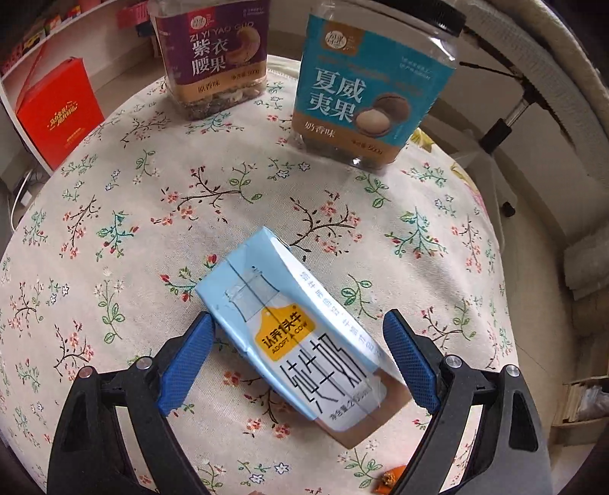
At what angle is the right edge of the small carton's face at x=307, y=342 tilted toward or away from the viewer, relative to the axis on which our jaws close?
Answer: 4 degrees away
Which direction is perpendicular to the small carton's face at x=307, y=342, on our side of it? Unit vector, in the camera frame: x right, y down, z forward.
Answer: [0.10, -0.35, -0.93]
